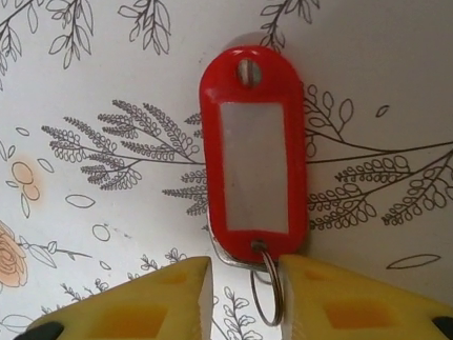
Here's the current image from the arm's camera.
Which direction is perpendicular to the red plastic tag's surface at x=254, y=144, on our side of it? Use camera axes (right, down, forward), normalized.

(-0.35, 0.42, -0.84)

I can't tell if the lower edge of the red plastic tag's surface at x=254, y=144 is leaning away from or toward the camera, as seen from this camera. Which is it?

Away.

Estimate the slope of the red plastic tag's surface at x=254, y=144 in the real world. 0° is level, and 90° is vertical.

4°.

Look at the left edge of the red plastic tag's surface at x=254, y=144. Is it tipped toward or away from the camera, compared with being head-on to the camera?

Away.

